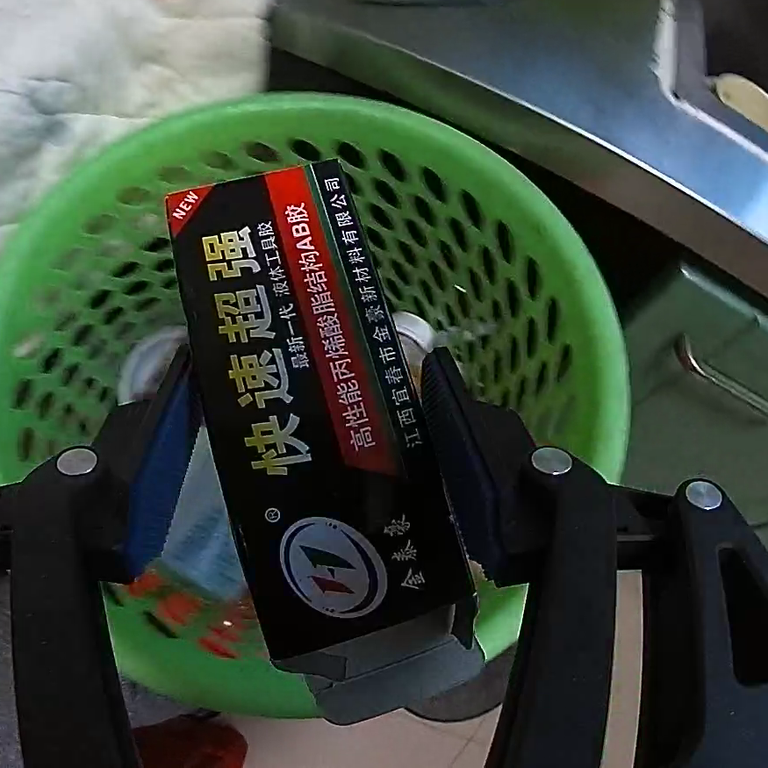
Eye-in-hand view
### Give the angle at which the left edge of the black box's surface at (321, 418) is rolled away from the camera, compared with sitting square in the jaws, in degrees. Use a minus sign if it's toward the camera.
-2

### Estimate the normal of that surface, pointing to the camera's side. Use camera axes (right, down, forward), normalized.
x=0.16, y=-0.17, z=-0.97

